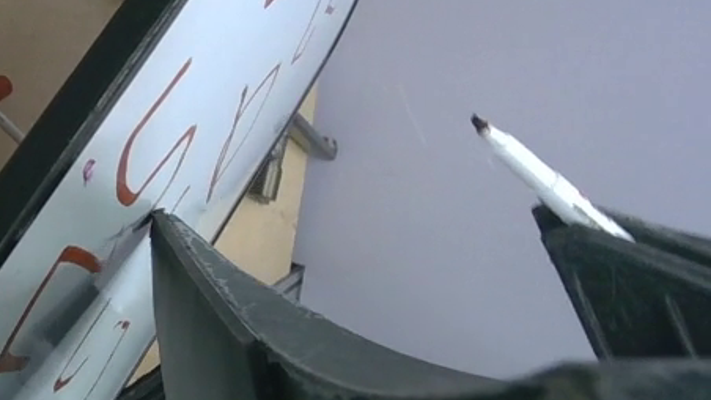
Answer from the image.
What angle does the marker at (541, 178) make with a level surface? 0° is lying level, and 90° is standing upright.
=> 41°.
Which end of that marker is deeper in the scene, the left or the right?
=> Right.
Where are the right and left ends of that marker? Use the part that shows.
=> (623, 247) and (470, 117)
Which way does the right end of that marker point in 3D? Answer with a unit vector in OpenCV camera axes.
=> x=0.66, y=0.57, z=0.49
